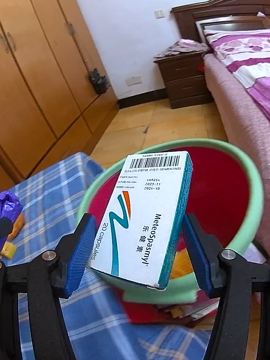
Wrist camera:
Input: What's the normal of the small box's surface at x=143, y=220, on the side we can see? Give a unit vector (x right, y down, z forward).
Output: x=-0.40, y=-0.52, z=-0.75
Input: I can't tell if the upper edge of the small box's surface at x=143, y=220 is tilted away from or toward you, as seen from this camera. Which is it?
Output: Away from me.
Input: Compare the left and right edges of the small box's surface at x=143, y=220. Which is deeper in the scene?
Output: The left edge.
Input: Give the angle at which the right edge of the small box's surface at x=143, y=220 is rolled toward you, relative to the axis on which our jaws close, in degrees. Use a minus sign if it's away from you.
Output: 22
